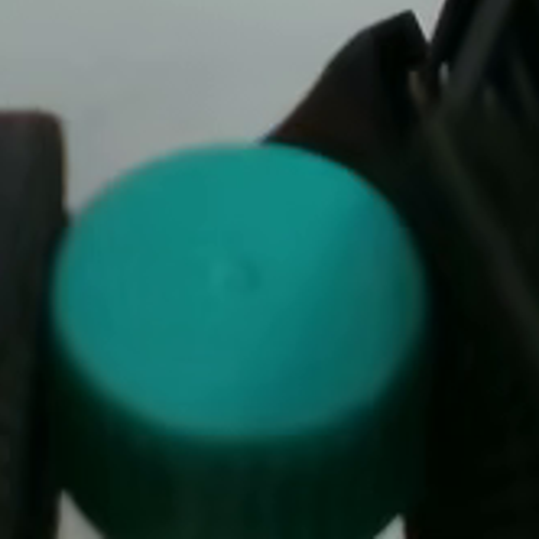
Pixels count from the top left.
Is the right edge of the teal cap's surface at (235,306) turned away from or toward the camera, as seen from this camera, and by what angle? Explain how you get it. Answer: Normal (right, down, forward): x=0.08, y=-0.70, z=-0.71
Result: Away from the camera by 5°
